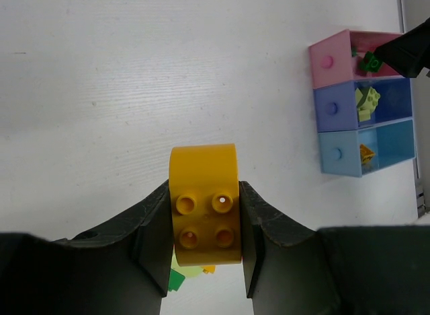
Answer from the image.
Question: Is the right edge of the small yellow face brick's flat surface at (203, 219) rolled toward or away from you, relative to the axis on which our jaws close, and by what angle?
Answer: toward me by 2 degrees

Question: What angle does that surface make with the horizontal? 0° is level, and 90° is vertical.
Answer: 29 degrees

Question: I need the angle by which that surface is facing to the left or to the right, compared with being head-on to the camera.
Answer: to the left by 5 degrees

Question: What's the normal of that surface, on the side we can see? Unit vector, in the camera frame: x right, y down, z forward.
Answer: x=-0.05, y=0.06, z=-1.00

